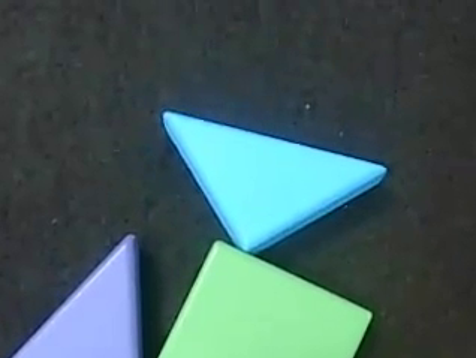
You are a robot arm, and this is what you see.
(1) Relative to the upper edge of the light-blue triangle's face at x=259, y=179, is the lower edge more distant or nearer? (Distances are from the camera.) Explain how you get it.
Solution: Normal (right, down, forward): x=-0.02, y=-0.31, z=-0.95
Result: nearer
